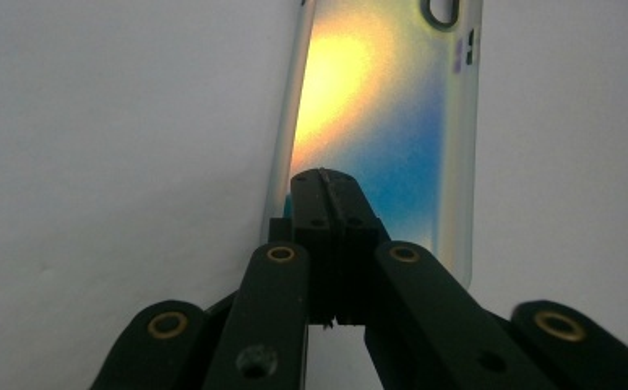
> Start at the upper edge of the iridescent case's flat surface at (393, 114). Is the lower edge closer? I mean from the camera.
Yes
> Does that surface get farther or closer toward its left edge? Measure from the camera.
Closer
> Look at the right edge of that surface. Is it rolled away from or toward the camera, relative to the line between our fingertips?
Away
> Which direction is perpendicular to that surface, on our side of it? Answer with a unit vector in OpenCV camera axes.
x=0.40, y=-0.18, z=-0.90
